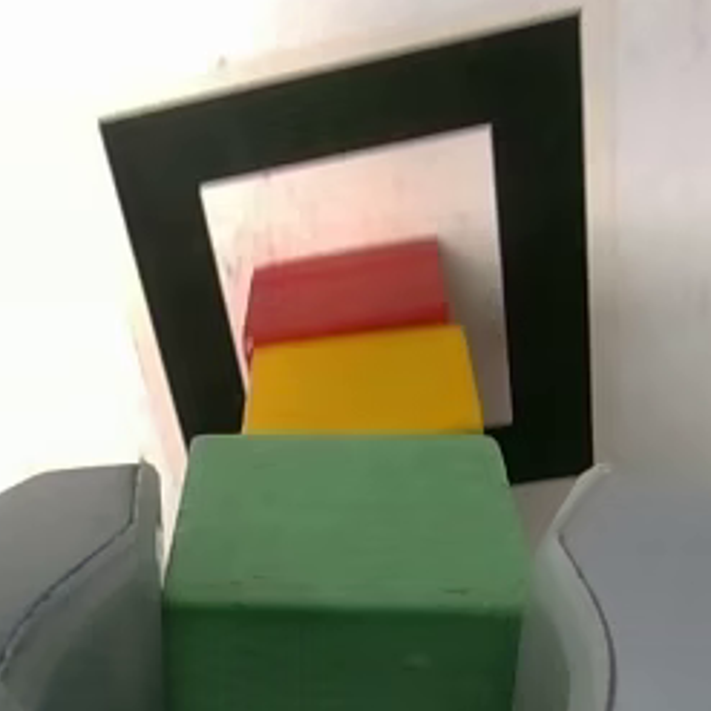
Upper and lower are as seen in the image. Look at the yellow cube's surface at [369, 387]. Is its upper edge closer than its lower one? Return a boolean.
False
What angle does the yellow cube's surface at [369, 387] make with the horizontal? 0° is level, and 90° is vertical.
90 degrees
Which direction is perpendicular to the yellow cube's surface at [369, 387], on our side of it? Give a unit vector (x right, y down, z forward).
x=-0.10, y=-0.89, z=-0.44
